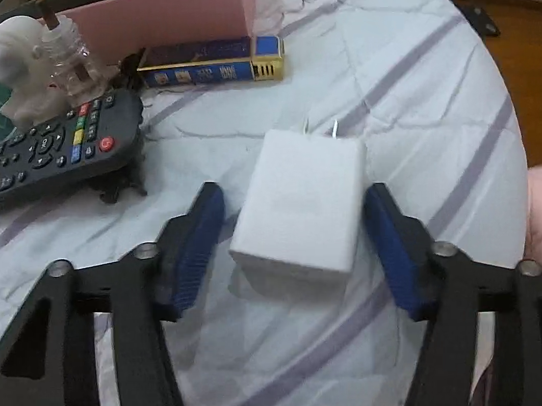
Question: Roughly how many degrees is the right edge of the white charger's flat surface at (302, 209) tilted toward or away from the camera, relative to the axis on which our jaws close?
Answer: 1 degree toward the camera

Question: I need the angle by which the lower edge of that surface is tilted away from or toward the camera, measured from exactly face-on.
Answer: 22 degrees toward the camera

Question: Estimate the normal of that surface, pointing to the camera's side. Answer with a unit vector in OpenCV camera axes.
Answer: (-0.07, -0.39, -0.92)

